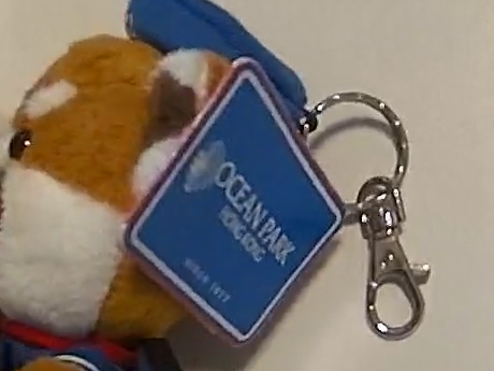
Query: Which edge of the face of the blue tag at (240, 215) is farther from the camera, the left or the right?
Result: the right edge
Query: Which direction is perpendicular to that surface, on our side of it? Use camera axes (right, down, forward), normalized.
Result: x=0.77, y=0.30, z=-0.57
